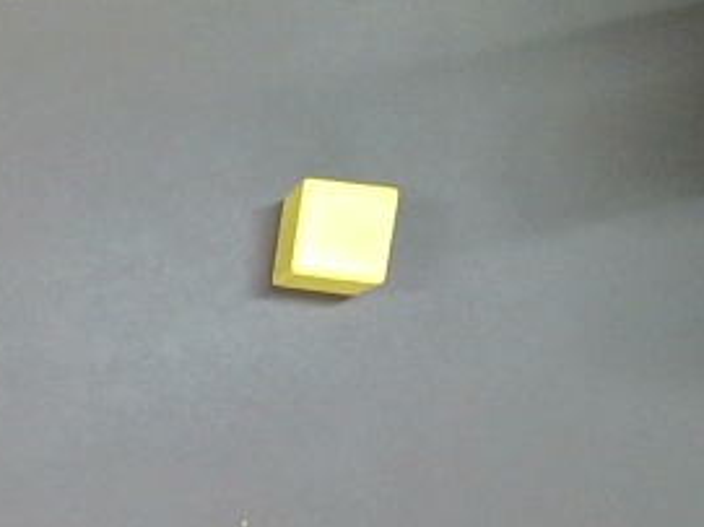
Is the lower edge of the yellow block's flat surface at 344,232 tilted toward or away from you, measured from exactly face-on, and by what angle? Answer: 11° toward.
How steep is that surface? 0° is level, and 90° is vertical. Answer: 1°.
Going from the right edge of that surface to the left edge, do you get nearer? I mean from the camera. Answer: Yep.
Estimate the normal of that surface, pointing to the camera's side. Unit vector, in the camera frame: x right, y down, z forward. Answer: [0.28, -0.15, -0.95]
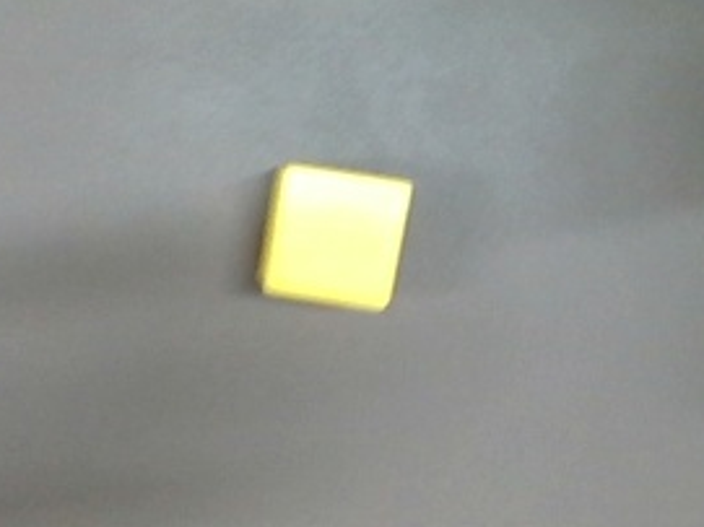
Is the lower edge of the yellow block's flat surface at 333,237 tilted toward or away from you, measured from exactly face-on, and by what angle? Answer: 2° away.
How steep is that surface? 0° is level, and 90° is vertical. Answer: 2°.
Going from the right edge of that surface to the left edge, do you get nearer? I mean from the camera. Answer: Yep.
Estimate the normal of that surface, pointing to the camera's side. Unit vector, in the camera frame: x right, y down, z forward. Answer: [0.16, 0.07, -0.99]
